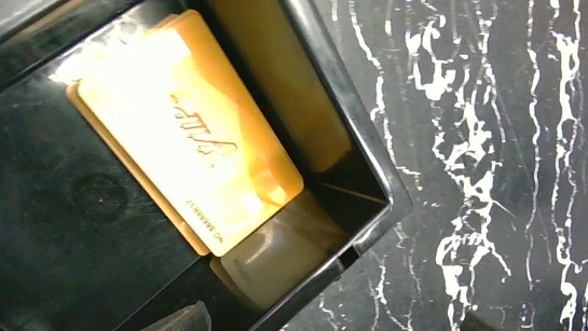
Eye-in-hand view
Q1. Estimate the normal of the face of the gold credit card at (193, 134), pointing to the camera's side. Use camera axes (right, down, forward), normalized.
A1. (0.42, 0.06, -0.90)

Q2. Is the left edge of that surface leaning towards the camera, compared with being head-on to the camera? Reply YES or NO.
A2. YES

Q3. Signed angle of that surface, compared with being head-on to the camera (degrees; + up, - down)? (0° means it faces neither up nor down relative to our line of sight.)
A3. 0

